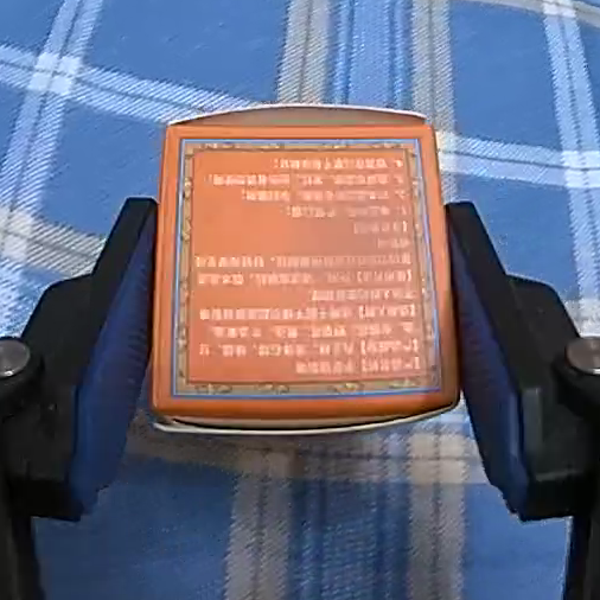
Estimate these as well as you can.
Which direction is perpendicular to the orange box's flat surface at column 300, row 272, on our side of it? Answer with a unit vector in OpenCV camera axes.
[0.03, -0.23, -0.97]

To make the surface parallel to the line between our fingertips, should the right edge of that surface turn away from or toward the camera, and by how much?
Turn it 2° toward the camera.

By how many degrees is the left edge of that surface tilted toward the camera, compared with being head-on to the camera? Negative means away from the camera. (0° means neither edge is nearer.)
2

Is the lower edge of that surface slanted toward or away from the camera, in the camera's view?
Toward the camera.

